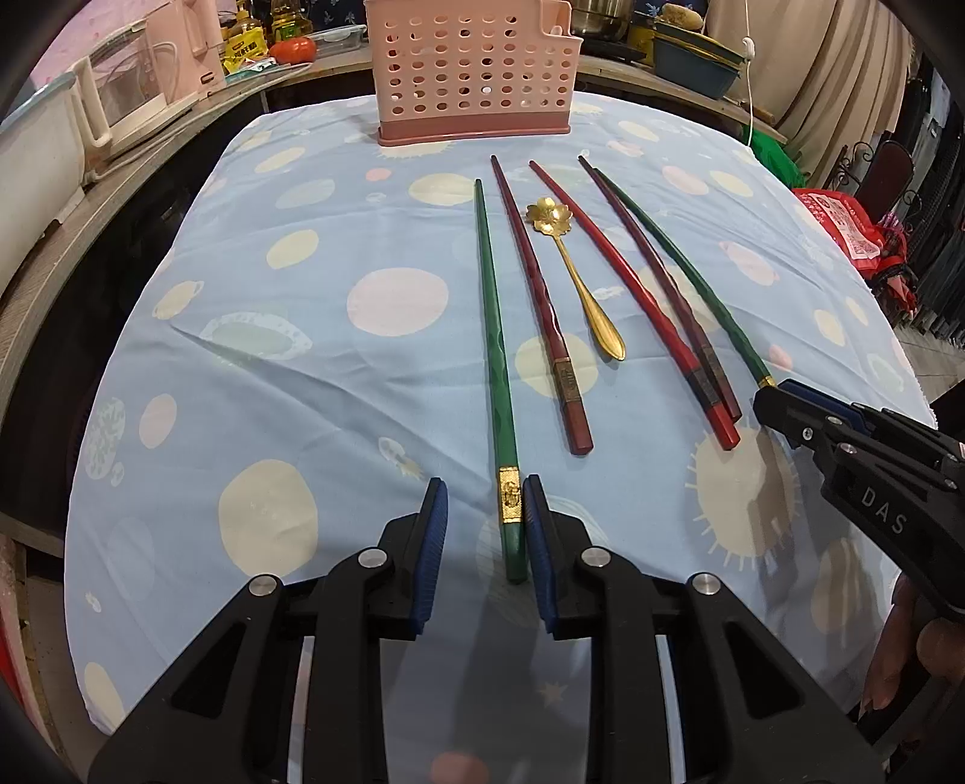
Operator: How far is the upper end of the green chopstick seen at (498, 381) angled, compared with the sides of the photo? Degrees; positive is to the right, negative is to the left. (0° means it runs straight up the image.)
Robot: -6
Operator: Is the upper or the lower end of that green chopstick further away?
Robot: Upper.
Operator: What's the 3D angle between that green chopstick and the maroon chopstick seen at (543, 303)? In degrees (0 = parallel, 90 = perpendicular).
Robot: 4°.
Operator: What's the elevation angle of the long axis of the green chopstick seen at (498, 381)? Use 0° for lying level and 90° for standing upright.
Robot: 1°.
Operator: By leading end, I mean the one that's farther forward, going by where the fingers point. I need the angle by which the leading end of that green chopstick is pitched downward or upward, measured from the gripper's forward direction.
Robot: Up by 45°.
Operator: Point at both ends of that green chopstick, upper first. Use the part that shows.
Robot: (477, 179) and (517, 583)
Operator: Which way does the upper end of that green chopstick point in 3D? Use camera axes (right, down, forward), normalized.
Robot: x=-0.06, y=-0.86, z=0.50
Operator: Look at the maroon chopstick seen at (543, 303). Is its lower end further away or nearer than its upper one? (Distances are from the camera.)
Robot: Nearer.
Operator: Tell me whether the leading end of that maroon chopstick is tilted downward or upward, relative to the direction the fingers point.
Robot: Up.
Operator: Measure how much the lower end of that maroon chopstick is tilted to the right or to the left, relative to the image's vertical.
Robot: Right by 17°.
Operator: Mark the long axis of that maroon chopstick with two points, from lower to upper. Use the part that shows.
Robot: (584, 454) and (492, 156)
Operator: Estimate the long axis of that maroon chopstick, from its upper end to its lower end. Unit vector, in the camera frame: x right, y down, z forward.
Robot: x=0.12, y=0.86, z=-0.49
